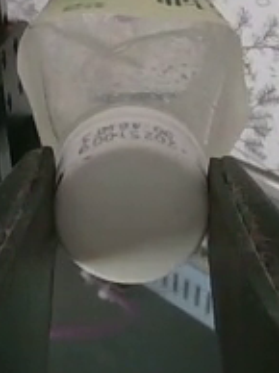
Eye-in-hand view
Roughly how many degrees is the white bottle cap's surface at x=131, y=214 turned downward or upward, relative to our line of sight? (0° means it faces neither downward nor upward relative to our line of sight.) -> Downward by 25°.
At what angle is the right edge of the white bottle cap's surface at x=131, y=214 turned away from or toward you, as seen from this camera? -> Away from me by 2°.
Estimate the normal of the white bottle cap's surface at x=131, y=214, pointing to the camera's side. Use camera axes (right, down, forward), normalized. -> (0.03, 0.39, -0.92)
